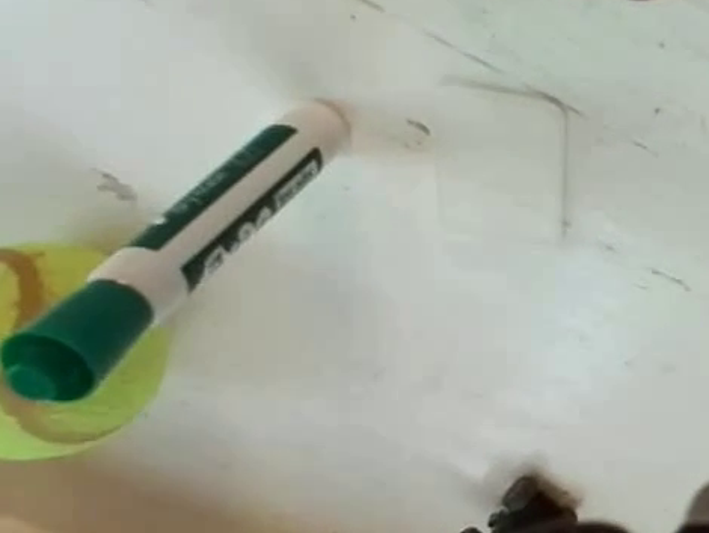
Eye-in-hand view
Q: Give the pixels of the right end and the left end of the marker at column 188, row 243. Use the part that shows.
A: column 336, row 111 and column 17, row 394
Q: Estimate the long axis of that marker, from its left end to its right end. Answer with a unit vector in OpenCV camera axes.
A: (0.40, -0.54, 0.74)
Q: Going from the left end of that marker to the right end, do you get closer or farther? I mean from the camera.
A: Farther.
